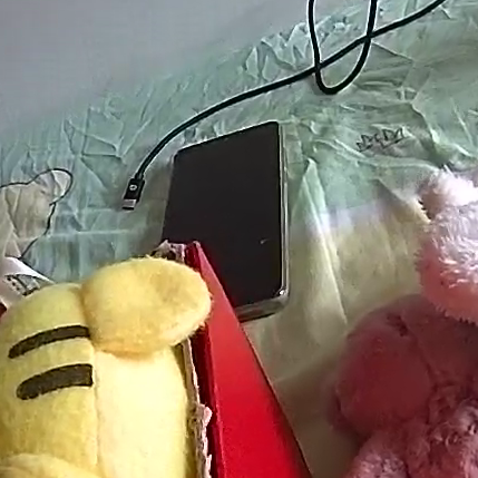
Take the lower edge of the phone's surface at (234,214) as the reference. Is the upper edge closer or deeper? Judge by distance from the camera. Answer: Deeper
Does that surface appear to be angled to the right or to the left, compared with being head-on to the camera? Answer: Left
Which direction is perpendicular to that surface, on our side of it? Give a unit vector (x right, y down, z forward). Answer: (-0.34, -0.73, -0.59)
